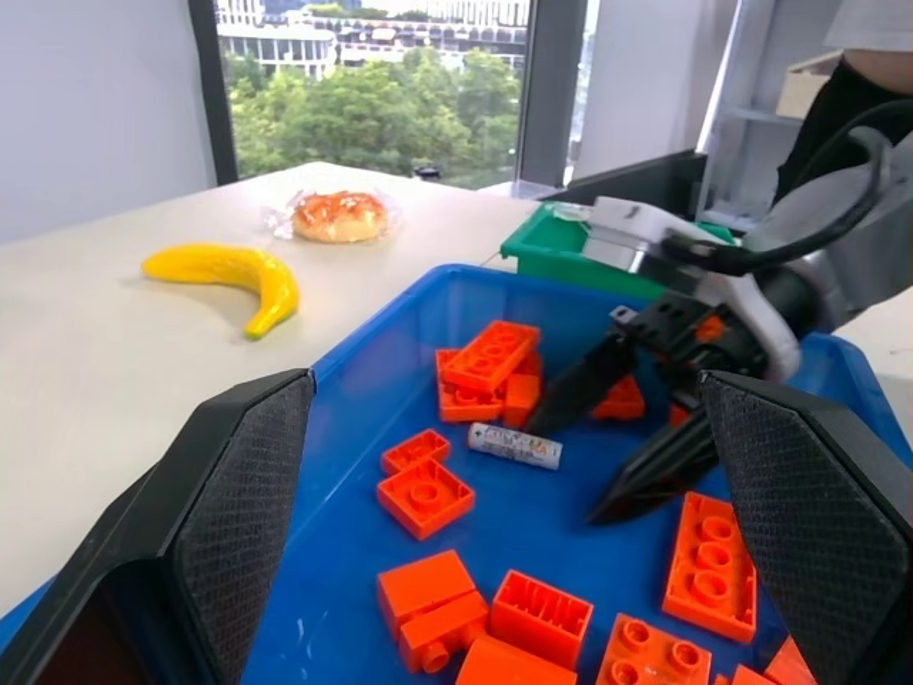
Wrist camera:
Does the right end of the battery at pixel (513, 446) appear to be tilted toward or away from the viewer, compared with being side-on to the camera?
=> toward
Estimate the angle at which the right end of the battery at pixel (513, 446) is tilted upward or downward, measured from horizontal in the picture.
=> down by 15 degrees
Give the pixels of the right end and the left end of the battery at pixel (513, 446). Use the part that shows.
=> (560, 458) and (467, 434)
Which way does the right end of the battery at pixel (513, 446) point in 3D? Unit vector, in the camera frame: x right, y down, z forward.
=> (0.93, 0.20, -0.31)
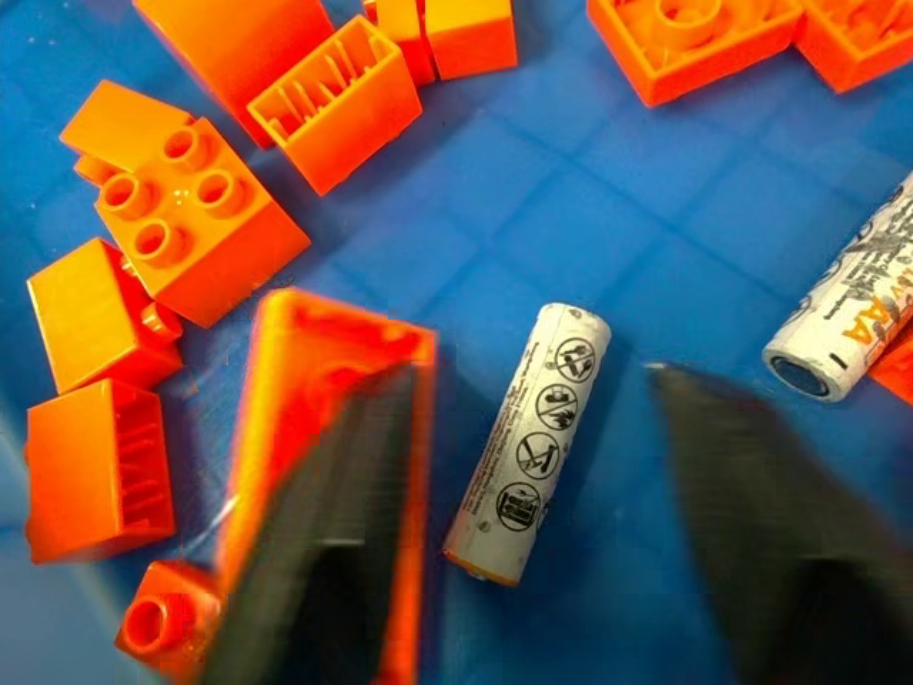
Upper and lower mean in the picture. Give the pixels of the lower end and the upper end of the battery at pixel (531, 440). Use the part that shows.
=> (477, 577) and (581, 309)
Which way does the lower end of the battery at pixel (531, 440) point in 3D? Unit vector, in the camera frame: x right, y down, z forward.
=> (-0.38, 0.91, -0.17)
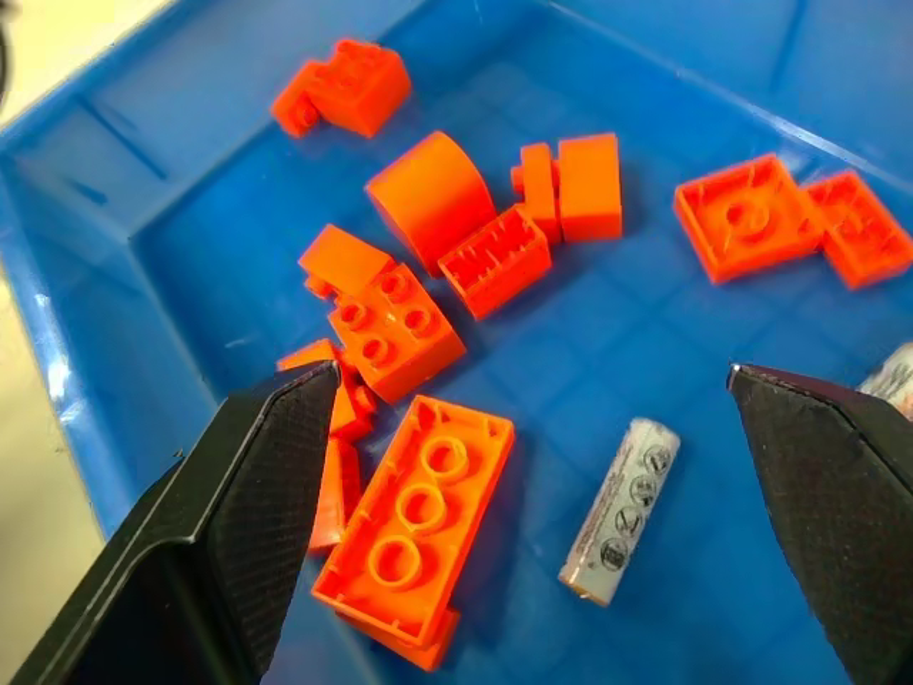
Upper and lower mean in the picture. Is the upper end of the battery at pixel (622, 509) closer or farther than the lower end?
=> farther
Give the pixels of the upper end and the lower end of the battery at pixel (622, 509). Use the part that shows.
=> (661, 424) and (582, 597)
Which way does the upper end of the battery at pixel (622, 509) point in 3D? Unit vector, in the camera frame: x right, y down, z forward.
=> (0.50, -0.80, 0.34)
